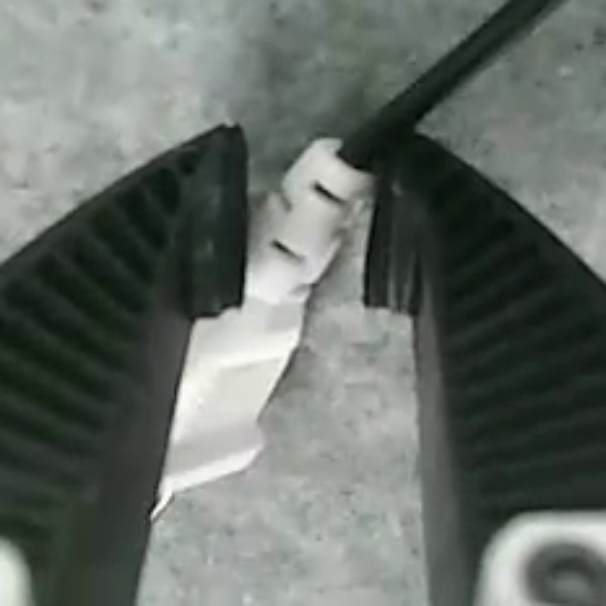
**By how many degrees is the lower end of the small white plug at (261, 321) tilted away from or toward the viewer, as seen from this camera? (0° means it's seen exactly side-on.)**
Away by 41 degrees

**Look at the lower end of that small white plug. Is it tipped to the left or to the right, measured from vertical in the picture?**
Left

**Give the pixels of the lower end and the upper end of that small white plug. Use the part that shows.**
(175, 519) and (338, 142)

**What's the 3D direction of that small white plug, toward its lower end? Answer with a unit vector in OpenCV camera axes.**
x=-0.33, y=0.71, z=0.62

